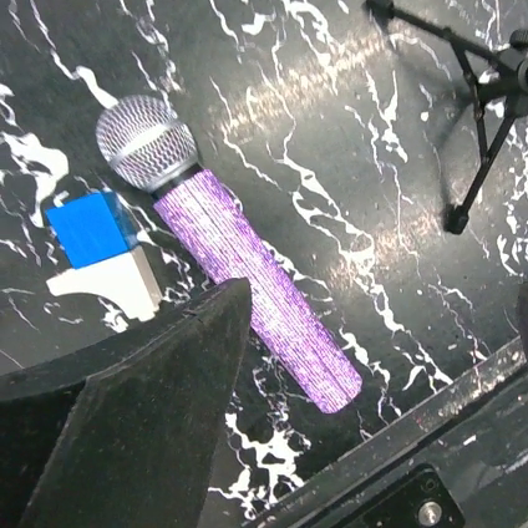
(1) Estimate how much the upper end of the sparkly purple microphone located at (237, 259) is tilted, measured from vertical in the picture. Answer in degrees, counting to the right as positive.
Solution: -39
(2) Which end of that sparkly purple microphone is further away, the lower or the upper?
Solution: Lower
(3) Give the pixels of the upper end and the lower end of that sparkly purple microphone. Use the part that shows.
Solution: (114, 104) and (350, 400)
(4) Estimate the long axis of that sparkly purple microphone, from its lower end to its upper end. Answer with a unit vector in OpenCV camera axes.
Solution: x=-0.60, y=-0.78, z=-0.19
